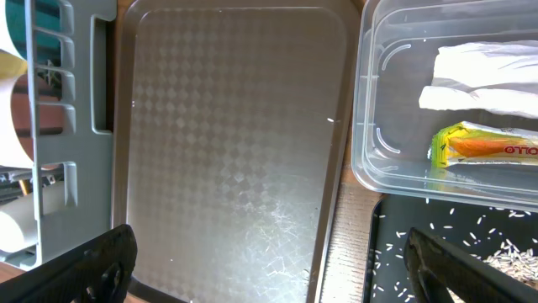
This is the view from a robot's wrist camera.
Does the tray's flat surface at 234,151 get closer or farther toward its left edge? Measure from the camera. farther
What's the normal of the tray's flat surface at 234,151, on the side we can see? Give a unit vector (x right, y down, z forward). [-0.33, 0.10, -0.94]
